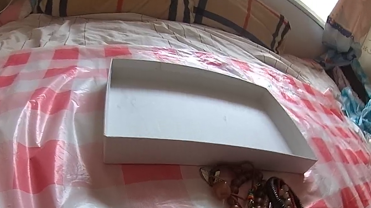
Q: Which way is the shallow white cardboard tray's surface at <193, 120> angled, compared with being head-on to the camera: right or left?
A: right
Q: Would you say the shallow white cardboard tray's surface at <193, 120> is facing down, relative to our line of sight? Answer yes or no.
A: no
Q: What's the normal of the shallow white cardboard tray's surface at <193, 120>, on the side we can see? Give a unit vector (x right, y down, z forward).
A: (0.30, -0.80, -0.53)
